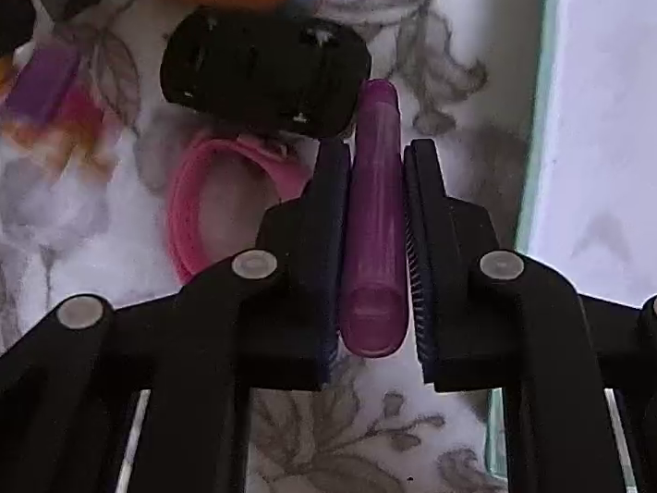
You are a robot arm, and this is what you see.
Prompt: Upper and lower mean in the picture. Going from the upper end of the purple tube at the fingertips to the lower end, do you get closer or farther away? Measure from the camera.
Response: closer

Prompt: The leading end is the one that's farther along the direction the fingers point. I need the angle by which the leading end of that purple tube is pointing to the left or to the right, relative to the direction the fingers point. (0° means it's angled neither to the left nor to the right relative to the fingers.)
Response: 2° right

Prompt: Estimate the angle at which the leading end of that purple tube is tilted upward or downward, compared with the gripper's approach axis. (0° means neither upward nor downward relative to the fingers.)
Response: 6° up

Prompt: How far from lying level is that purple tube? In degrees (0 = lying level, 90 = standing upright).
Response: 49°

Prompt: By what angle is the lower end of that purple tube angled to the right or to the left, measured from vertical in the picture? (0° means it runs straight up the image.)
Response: 2° left

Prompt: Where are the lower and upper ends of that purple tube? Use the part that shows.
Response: (371, 356) and (379, 80)

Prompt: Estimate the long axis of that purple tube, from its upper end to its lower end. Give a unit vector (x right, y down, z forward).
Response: [-0.09, 0.70, -0.71]

